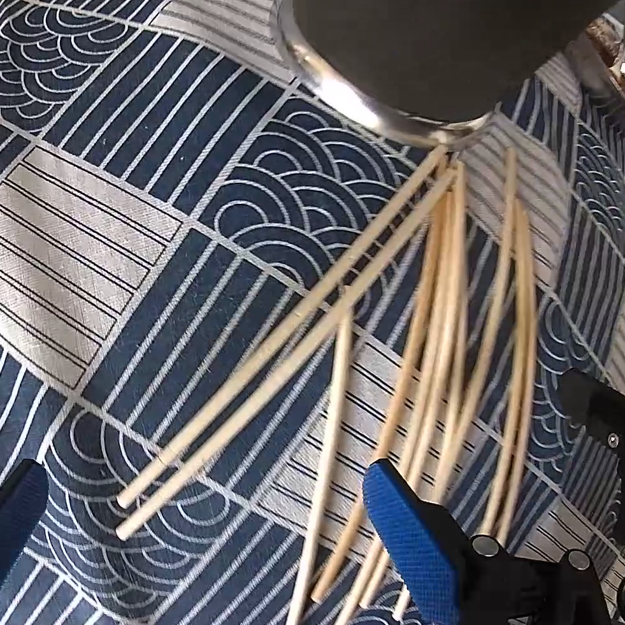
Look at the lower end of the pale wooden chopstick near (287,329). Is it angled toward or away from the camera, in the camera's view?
Toward
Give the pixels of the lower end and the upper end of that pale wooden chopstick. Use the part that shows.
(120,504) and (442,147)
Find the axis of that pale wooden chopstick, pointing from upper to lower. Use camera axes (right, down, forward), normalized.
x=-0.65, y=0.73, z=-0.21
